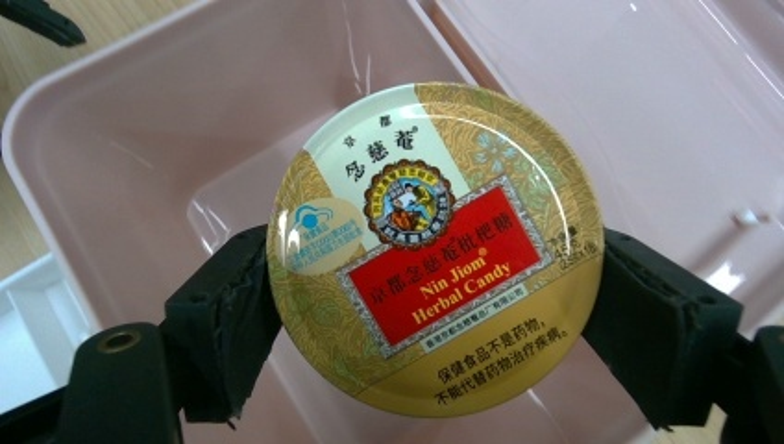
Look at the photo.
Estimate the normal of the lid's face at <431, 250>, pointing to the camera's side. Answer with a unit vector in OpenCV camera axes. x=0.01, y=0.00, z=-1.00
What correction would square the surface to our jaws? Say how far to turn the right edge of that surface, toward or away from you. 0 degrees
